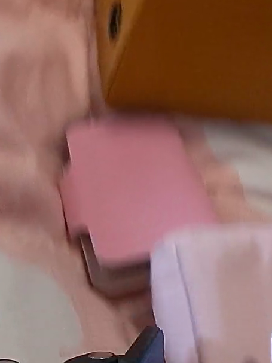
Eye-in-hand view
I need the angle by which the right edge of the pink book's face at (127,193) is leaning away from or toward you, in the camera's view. away by 4 degrees
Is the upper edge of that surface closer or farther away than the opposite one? farther away
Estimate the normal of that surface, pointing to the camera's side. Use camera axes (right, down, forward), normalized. [0.07, -0.61, -0.79]
